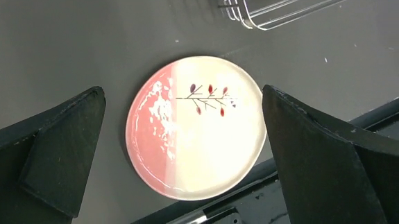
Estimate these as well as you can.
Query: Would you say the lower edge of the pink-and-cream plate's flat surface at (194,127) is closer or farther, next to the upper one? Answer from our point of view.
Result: Farther.
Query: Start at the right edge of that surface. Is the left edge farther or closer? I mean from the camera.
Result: Closer.
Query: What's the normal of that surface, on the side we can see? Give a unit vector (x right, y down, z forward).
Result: [0.30, 0.27, -0.92]
